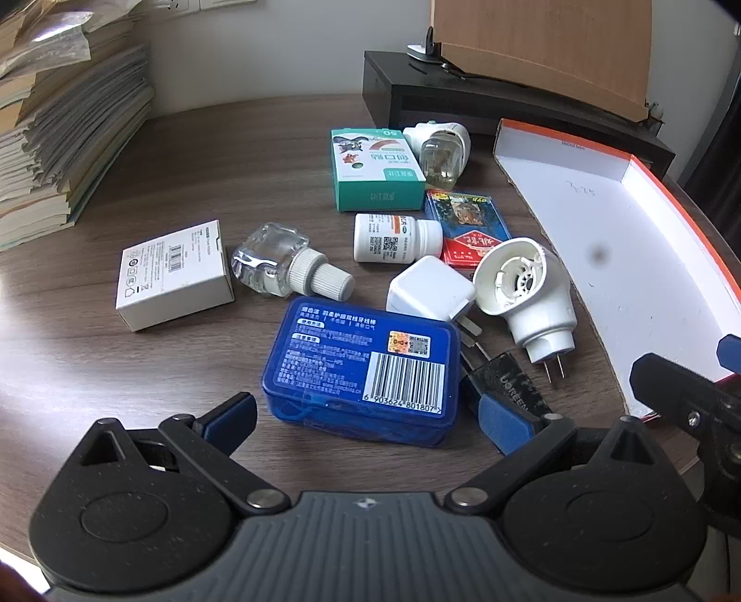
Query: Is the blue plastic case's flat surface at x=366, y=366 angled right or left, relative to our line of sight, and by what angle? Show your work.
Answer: Normal (right, down, forward): x=0.08, y=-0.60, z=-0.80
Result: 4 deg right
